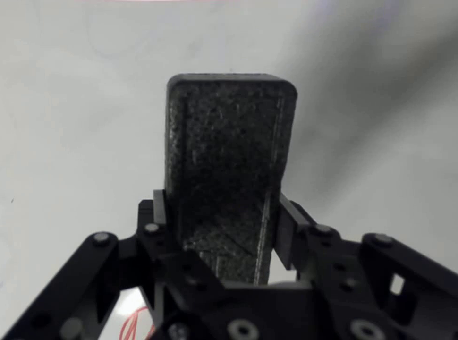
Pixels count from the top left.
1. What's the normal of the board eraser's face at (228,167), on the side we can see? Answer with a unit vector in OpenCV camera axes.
(0.22, 0.30, -0.93)
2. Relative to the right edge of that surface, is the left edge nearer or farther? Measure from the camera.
nearer
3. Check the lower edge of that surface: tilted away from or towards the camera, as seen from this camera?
away
